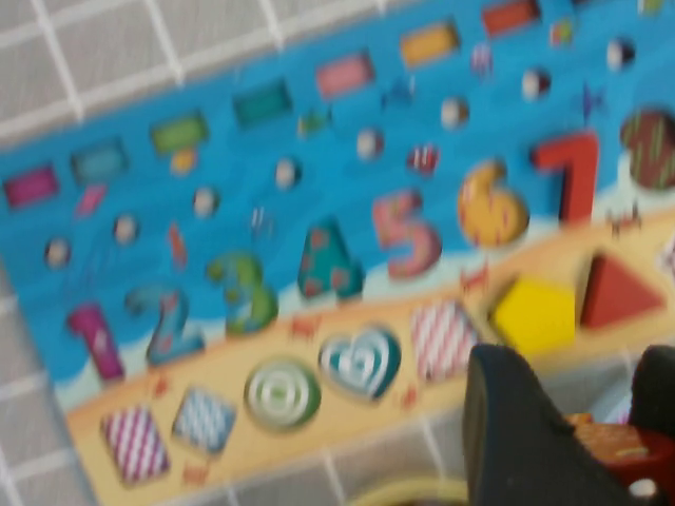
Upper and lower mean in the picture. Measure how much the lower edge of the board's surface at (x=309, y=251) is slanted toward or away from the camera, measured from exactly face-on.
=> 1 degree toward the camera
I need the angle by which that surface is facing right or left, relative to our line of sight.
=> 7 degrees left
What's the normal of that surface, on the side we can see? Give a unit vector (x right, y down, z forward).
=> [-0.09, -0.01, -1.00]
